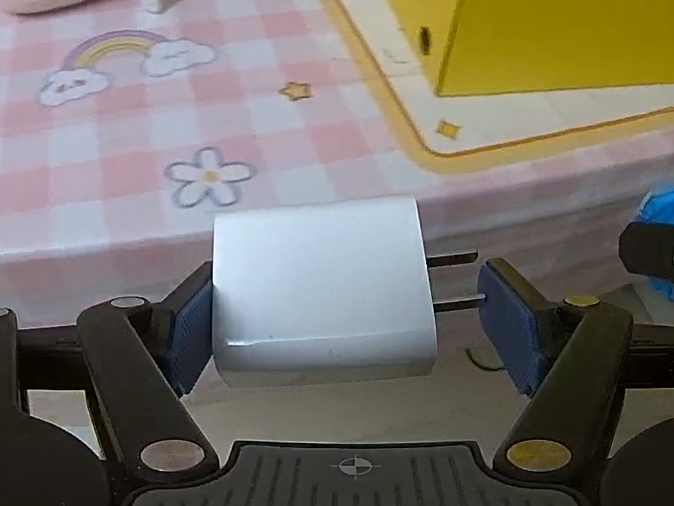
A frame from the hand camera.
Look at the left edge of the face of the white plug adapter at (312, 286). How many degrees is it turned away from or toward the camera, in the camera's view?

4° away from the camera

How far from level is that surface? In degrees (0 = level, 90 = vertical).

14°

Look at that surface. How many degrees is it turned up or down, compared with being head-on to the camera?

21° up

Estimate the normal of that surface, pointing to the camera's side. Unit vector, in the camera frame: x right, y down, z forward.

[-0.03, -0.41, -0.91]

